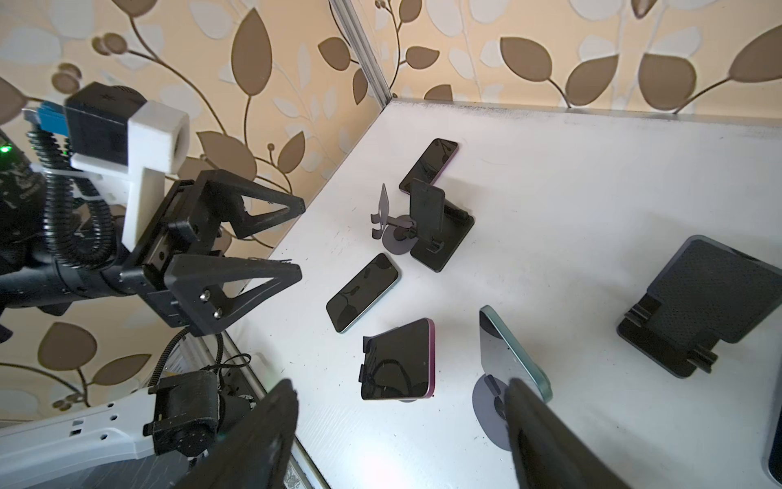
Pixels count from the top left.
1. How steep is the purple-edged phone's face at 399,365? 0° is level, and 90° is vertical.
34°
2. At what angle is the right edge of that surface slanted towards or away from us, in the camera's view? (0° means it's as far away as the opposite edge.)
56° towards
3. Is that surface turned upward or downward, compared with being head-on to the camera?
Up
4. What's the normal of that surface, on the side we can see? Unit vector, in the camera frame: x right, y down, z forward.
x=-0.84, y=-0.29, z=-0.45
